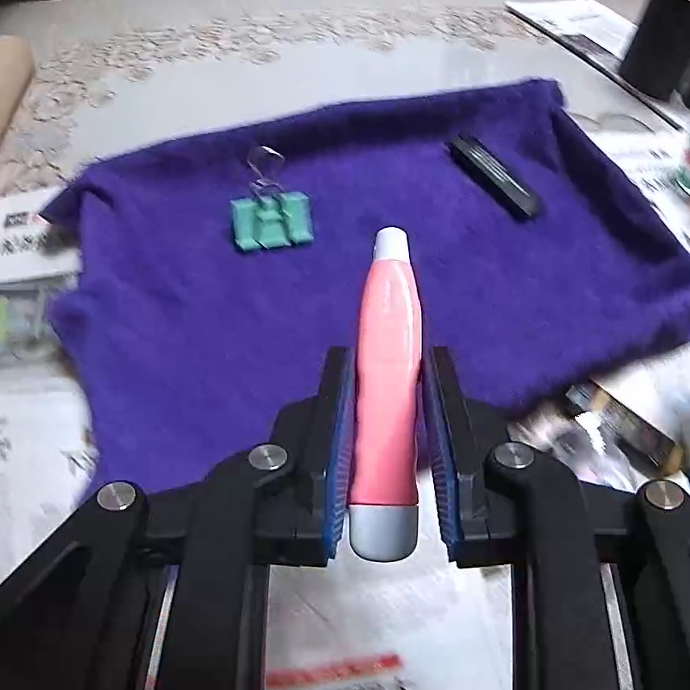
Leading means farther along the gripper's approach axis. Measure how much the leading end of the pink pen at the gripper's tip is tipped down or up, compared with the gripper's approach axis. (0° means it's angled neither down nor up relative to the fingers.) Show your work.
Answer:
Ends: upper column 393, row 227; lower column 380, row 561
Axis, lower to upper (right, down, forward): [0.07, -0.95, 0.30]
Fingers: [0.07, -0.47, 0.88]
Result: 44° up
